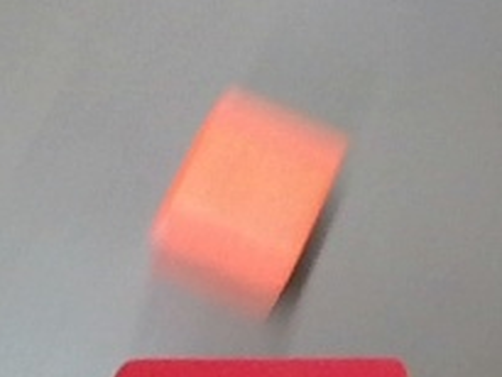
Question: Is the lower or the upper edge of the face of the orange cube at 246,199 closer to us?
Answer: the lower edge

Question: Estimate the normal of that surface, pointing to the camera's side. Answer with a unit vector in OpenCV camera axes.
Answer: [0.11, -0.36, -0.93]

